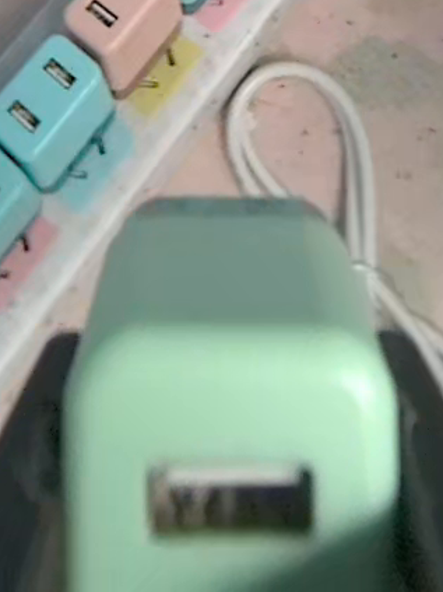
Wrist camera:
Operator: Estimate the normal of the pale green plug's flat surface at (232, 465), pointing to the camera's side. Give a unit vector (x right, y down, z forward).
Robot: x=-0.01, y=0.41, z=-0.91
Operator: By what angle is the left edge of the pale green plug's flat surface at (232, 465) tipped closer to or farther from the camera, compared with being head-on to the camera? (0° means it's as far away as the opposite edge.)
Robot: 0°
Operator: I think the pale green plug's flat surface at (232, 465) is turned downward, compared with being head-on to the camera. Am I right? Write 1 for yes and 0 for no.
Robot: 1
